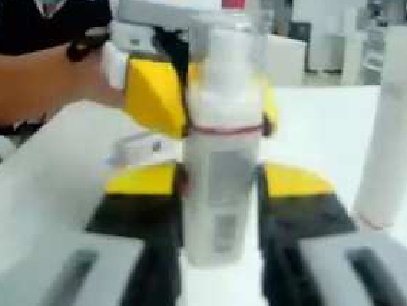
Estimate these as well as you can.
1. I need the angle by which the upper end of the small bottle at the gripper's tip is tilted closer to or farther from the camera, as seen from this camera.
27 degrees closer to the camera
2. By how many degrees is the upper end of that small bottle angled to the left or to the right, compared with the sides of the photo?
4 degrees to the right
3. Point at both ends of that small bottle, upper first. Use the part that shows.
(230, 14) and (212, 267)
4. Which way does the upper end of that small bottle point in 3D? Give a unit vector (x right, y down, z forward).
(0.05, -0.91, -0.41)
